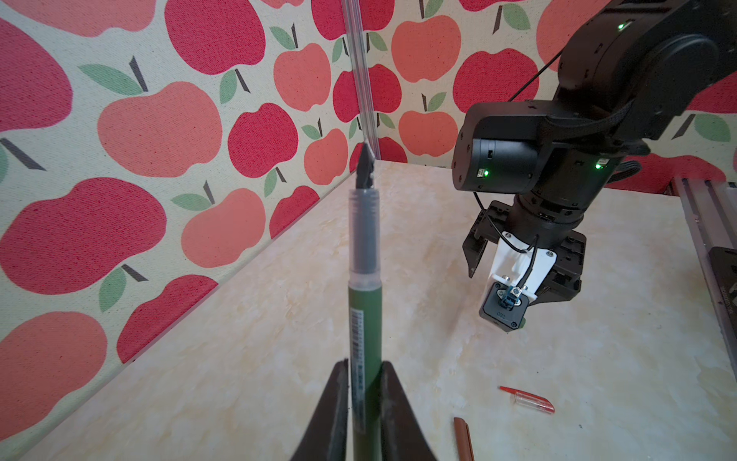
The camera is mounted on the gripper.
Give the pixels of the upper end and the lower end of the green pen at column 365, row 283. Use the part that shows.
column 366, row 143 and column 363, row 460

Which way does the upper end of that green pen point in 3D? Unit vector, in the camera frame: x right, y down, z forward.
x=0.01, y=-1.00, z=-0.08

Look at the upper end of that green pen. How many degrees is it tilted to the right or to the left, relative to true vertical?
to the right by 19 degrees

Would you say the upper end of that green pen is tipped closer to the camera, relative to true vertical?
nope

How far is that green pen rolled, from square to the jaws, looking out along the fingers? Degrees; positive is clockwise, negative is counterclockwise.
1

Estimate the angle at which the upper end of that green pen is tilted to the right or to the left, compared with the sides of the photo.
to the right by 1 degree

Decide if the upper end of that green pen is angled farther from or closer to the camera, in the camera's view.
closer to the camera

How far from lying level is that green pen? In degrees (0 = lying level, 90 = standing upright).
55 degrees

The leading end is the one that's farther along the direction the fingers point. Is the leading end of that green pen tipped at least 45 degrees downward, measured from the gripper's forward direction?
nope

